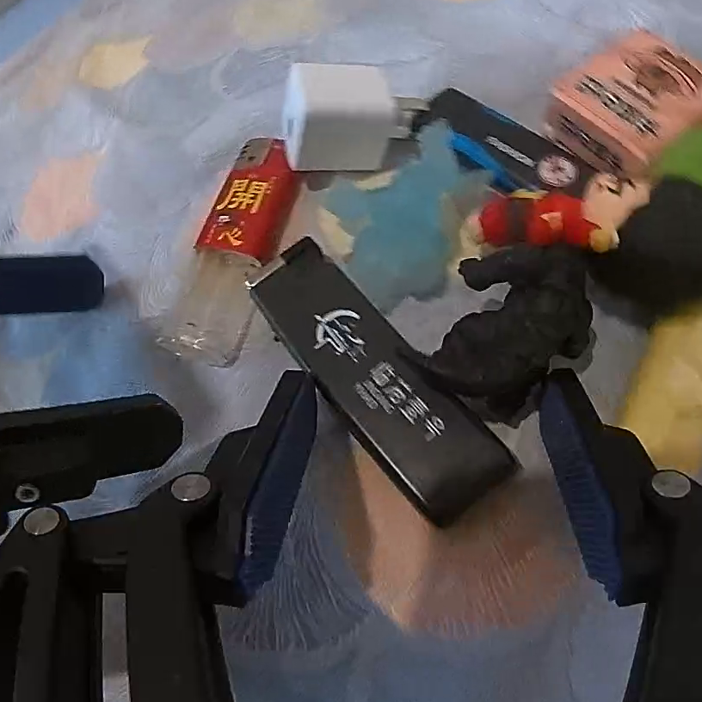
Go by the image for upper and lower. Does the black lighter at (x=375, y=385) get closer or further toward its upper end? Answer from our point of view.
Further.
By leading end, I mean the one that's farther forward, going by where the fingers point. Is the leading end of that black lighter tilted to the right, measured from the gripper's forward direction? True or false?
False.
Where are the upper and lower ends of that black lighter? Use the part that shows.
(x=272, y=261) and (x=483, y=503)
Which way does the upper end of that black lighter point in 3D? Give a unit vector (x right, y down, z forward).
[-0.58, -0.69, 0.43]
